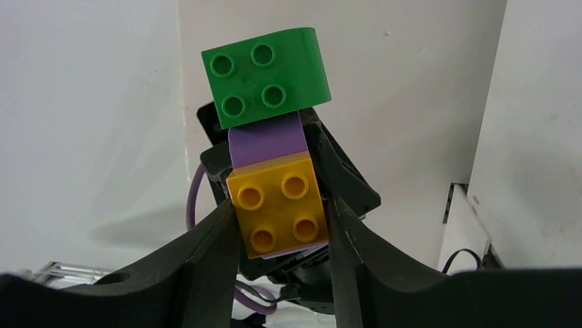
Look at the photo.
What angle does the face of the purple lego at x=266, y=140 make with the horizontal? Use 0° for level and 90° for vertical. 85°
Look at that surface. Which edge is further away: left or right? left
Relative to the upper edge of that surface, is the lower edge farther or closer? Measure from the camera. closer
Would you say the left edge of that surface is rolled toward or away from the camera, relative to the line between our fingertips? away
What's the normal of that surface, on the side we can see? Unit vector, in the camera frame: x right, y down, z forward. [-0.19, -0.29, -0.94]
